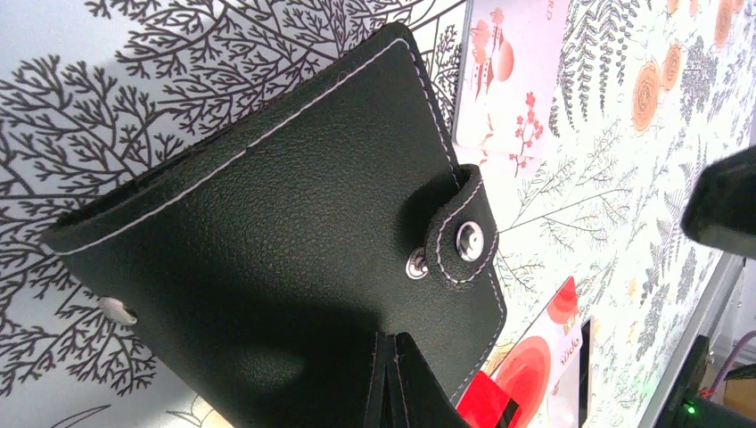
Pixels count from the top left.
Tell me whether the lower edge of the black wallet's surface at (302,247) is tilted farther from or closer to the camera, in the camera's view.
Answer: farther
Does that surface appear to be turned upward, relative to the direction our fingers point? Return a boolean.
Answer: true
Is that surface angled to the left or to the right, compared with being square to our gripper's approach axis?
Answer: right
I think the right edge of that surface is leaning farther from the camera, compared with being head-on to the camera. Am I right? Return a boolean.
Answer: true
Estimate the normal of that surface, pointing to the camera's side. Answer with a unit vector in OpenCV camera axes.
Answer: [0.61, 0.20, -0.77]
